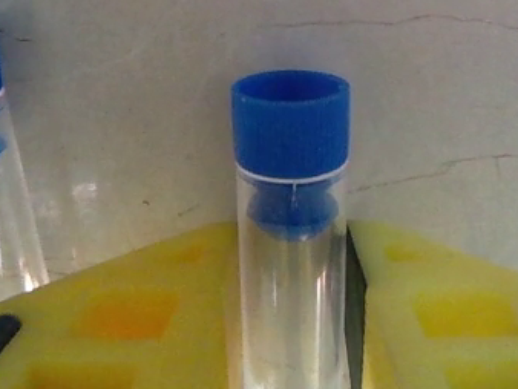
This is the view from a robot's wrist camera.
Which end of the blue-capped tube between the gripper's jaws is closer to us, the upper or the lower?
The upper end.
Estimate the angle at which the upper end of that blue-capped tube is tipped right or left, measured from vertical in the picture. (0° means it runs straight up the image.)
0°.
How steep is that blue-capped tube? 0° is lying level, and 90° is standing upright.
5°.
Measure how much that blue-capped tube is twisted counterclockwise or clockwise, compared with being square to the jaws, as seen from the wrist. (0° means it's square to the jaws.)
0°.
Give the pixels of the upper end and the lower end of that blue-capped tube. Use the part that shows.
(292, 71) and (293, 388)
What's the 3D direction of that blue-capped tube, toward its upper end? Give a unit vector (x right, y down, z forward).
x=-0.02, y=-0.83, z=-0.56
